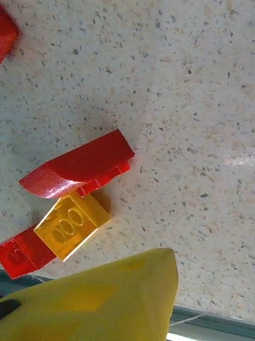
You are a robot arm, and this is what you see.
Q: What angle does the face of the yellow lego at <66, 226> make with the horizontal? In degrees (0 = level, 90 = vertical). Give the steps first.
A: Normal (right, down, forward): (-0.67, 0.39, -0.63)
Up: (-0.66, 0.43, -0.61)
Result: 3 degrees
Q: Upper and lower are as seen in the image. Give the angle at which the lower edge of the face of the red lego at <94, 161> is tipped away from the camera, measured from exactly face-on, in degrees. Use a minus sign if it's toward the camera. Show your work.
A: Normal (right, down, forward): (0.49, -0.33, -0.81)
Result: -22
